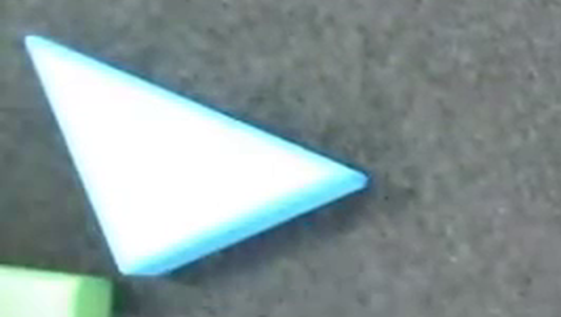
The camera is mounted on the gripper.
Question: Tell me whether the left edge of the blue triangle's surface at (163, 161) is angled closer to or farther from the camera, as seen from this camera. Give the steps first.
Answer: Normal (right, down, forward): [-0.43, -0.12, -0.90]
Result: farther from the camera

